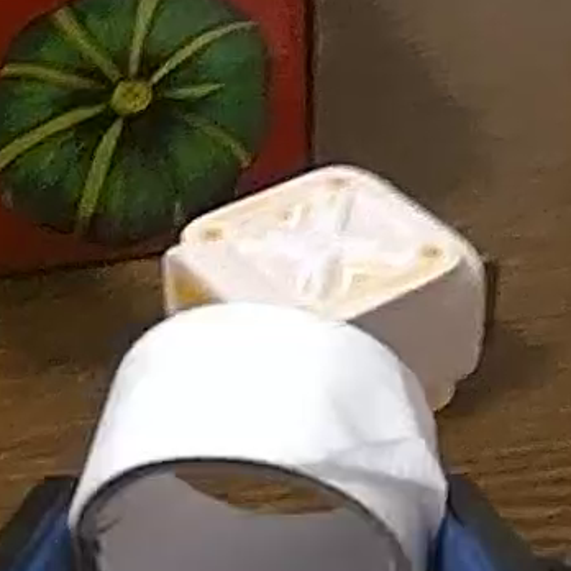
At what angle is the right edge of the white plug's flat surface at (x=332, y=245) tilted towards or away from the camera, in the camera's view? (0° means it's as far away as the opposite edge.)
2 deg towards the camera.
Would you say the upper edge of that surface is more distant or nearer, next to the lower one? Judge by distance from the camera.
More distant.
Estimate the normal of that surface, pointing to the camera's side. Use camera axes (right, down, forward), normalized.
[-0.04, -0.79, -0.62]
